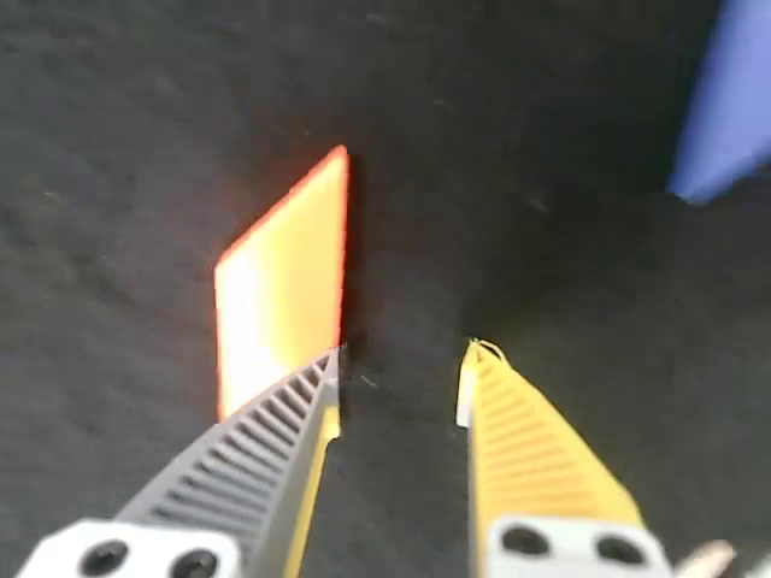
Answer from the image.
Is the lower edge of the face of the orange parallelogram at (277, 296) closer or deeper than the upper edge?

deeper

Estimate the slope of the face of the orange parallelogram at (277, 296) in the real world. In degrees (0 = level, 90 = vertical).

0°

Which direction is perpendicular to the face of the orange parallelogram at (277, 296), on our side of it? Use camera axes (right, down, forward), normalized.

x=0.07, y=0.47, z=-0.88

